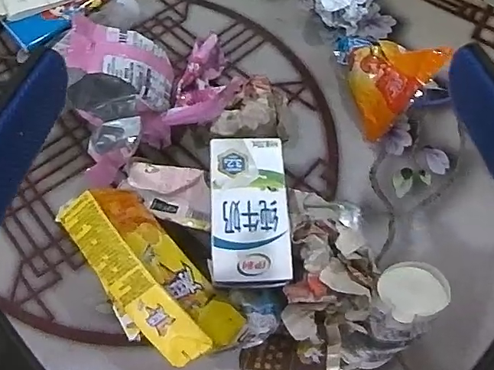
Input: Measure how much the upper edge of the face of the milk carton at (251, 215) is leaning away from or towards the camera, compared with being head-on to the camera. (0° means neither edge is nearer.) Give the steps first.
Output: Normal (right, down, forward): (0.05, -0.33, -0.94)
Result: Away by 16°
